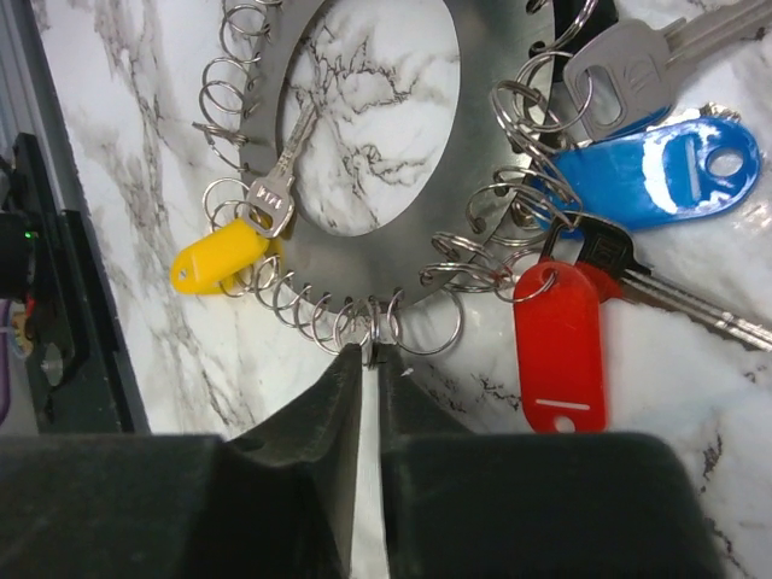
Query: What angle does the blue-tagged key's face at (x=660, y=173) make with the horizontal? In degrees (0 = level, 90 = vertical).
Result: 7 degrees
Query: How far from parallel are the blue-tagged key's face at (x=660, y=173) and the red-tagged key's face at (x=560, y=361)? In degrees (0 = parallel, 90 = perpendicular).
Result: 12 degrees
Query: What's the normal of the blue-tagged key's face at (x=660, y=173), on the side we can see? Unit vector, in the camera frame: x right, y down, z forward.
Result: [-0.51, 0.01, -0.86]
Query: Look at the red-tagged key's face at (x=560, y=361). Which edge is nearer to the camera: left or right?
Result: right
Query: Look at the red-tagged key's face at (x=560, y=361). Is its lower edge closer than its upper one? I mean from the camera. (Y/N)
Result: N
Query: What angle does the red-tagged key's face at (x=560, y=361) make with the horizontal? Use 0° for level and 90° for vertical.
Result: 7 degrees
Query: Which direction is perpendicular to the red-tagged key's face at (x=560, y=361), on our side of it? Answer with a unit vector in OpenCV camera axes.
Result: [-0.65, 0.12, -0.75]
